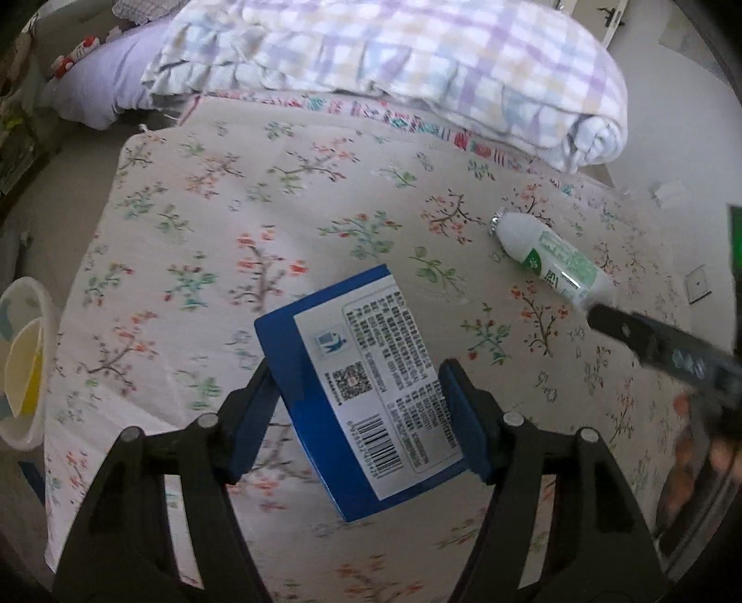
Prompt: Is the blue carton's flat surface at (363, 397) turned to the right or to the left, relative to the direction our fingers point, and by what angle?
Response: right by 6 degrees

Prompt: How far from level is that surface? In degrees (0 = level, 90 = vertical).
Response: 9 degrees

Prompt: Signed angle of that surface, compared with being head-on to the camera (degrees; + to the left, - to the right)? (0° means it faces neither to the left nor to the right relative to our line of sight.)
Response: -7

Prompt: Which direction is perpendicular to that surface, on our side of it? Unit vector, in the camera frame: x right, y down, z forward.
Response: [0.14, -0.25, -0.96]

